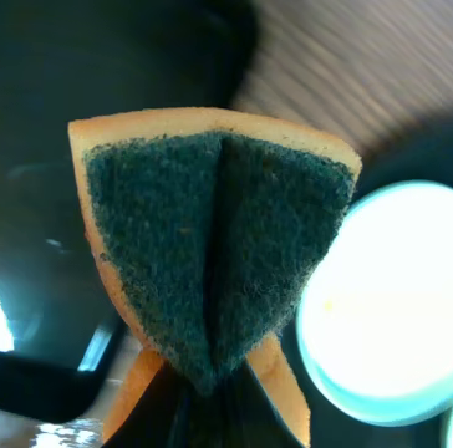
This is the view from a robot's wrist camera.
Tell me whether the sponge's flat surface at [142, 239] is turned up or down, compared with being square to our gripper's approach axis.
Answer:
Up
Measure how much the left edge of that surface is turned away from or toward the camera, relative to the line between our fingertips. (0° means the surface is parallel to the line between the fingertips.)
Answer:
6° toward the camera
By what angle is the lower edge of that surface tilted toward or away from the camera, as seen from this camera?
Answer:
8° away from the camera
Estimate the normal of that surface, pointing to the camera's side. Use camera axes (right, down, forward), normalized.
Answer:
[0.15, 0.10, -0.98]
